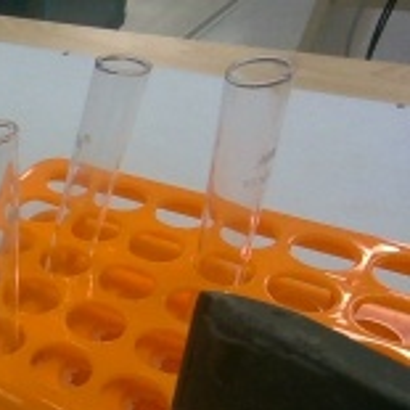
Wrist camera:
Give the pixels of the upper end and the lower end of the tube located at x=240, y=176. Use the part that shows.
x=265, y=57 and x=217, y=283
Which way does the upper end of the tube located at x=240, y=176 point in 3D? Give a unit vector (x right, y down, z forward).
(0.07, -0.72, -0.69)
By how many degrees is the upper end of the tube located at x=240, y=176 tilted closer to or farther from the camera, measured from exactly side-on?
closer by 42 deg
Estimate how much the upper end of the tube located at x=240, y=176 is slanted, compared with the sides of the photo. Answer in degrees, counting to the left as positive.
-12
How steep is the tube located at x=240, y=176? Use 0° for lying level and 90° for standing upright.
78 deg
